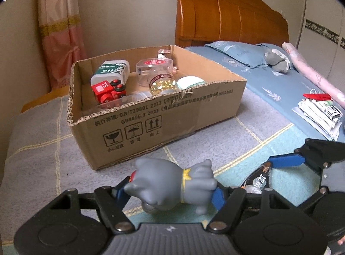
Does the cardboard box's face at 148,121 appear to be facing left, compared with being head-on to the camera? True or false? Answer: False
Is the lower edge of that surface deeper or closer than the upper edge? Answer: Deeper
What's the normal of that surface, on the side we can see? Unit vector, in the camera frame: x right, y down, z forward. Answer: (0.51, 0.58, -0.63)
